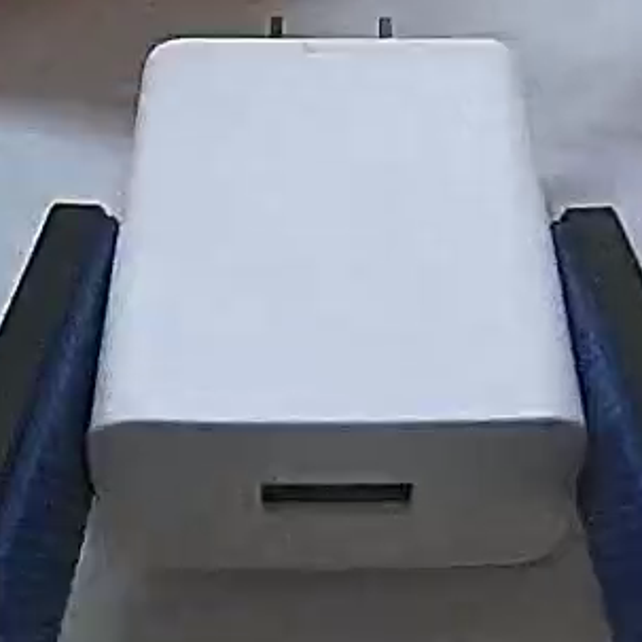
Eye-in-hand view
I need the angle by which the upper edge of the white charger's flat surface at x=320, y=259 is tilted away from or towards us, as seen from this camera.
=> away from us by 42°
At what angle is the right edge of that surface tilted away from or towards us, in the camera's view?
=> towards us by 3°
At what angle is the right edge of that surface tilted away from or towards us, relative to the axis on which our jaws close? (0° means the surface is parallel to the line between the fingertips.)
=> towards us by 3°
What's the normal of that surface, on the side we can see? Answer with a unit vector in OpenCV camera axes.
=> (-0.04, -0.63, -0.78)
